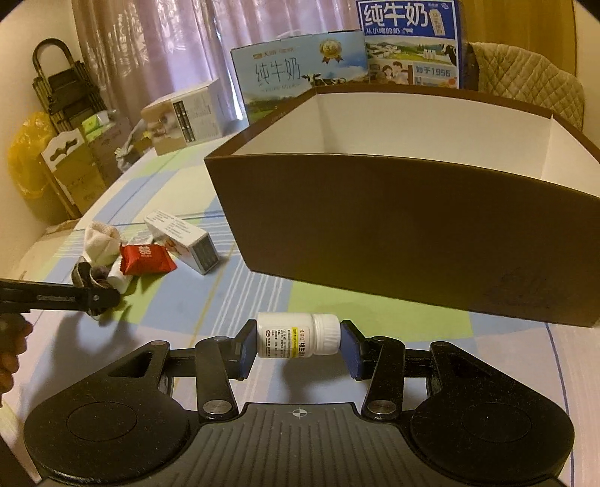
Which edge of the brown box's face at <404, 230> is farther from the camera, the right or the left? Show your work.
Normal (right, down, forward): x=-0.38, y=0.66, z=-0.66
Result: The left edge.
